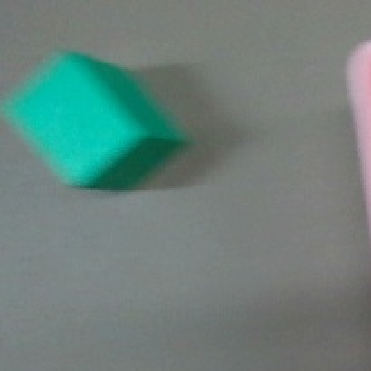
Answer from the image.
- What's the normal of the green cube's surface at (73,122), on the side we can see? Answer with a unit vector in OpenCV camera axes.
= x=-0.47, y=0.02, z=-0.88
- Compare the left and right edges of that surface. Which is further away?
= the left edge
